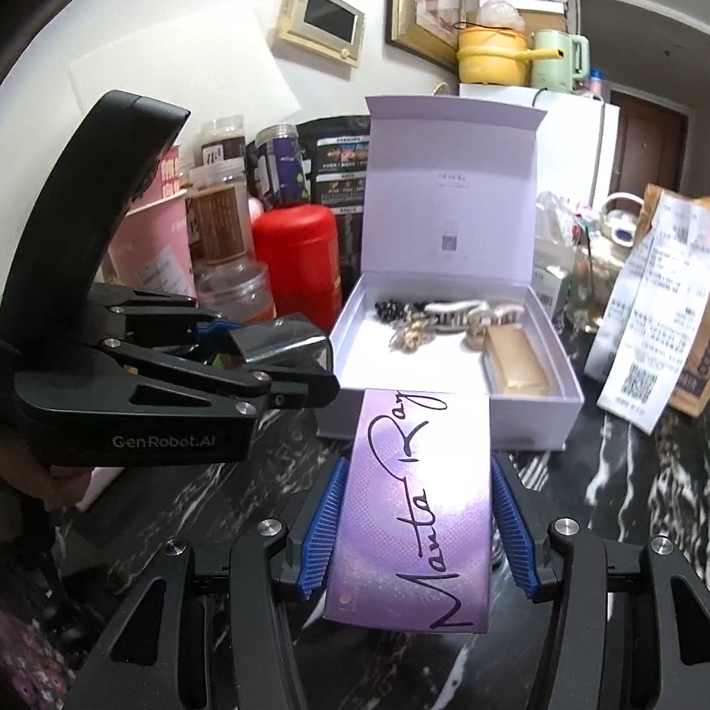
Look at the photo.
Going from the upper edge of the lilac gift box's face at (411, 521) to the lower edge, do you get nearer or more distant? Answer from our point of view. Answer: nearer
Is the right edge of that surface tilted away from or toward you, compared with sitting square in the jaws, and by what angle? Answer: 1 deg toward me
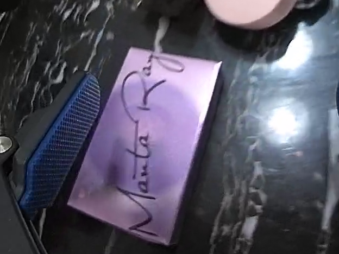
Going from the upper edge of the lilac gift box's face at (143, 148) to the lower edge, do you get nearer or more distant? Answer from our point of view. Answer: nearer
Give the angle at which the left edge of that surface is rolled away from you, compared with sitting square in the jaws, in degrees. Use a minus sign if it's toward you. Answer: 10
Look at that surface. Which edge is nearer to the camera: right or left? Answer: the right edge
